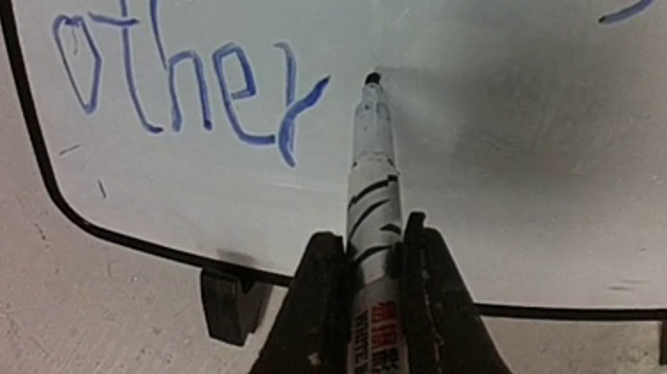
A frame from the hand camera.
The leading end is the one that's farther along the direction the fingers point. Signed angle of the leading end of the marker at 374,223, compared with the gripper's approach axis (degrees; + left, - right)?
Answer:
0
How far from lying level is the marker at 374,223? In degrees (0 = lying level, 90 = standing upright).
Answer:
35°
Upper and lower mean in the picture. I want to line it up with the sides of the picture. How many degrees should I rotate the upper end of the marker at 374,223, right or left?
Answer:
Turn it 1° right
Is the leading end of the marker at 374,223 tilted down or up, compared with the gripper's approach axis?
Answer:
Down
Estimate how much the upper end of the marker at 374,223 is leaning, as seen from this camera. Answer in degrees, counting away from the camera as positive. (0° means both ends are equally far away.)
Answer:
52
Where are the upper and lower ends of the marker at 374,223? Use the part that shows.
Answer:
372,73 and 376,373
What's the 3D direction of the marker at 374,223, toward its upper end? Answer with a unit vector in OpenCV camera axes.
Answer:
(0.05, -0.63, 0.78)
